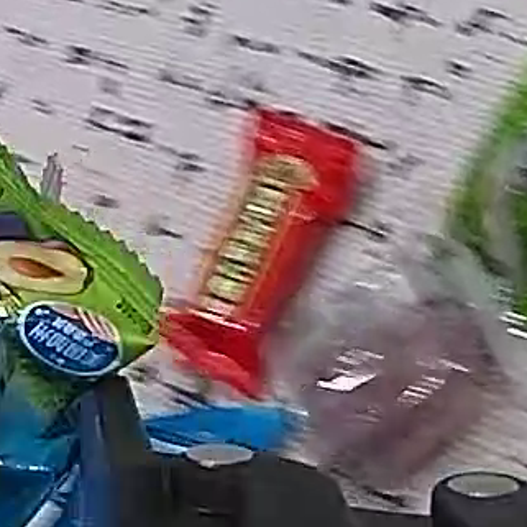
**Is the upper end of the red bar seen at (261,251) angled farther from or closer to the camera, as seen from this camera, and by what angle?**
11° farther

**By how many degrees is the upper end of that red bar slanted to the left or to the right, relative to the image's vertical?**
25° right

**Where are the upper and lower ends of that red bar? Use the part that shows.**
(320,122) and (199,379)

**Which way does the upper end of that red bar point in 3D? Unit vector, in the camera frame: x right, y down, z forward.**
[0.42, -0.89, 0.18]

